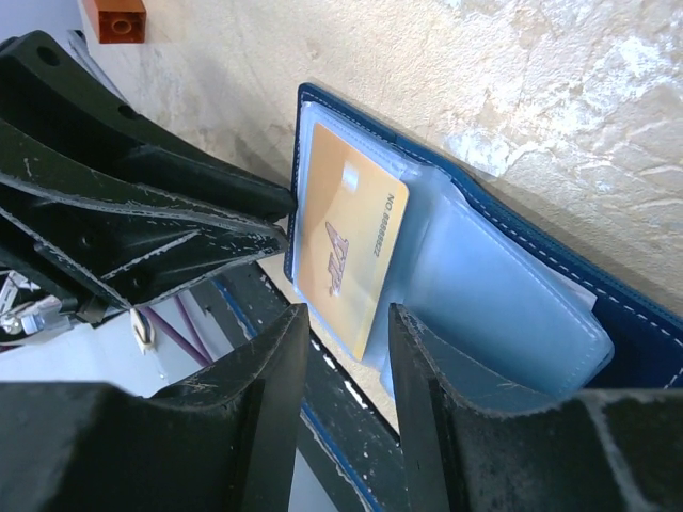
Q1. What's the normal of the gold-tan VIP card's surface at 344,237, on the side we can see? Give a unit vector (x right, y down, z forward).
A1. (-0.82, 0.25, -0.51)

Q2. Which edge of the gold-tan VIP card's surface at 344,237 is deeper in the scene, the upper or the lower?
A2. lower

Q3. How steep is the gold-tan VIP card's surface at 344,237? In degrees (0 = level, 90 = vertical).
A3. 3°

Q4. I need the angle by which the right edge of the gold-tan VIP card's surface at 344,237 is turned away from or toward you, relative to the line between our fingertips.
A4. 54° toward

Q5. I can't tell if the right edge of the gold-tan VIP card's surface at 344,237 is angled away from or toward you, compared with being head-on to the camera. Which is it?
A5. toward

